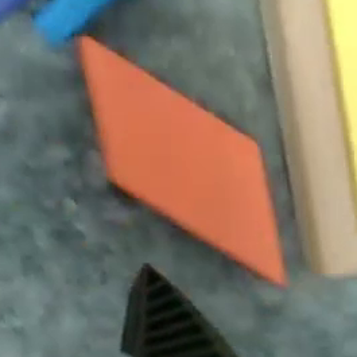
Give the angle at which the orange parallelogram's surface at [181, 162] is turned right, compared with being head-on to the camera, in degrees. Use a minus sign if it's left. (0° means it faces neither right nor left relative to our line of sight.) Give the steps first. Normal (right, down, forward): [0.31, 0.01, -0.95]
Result: 18
